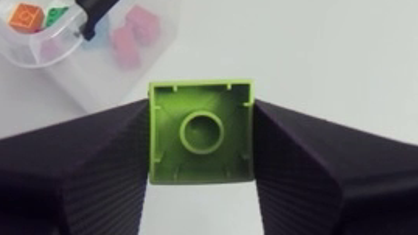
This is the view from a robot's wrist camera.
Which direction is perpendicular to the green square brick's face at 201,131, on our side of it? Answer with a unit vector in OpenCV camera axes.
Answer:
[0.05, 0.17, -0.98]
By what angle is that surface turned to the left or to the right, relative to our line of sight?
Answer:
2 degrees right
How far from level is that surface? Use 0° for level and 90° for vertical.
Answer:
31 degrees
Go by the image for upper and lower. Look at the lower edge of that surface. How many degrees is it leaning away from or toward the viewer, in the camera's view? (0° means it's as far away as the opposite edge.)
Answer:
12 degrees away
